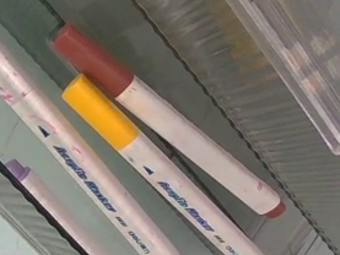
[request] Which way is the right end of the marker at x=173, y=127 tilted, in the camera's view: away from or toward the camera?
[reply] away
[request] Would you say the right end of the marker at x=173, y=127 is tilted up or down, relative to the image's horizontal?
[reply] down
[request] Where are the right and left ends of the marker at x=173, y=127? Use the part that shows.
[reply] x=280, y=214 and x=57, y=32
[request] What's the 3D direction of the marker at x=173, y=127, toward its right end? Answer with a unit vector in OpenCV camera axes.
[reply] x=0.74, y=0.59, z=0.32
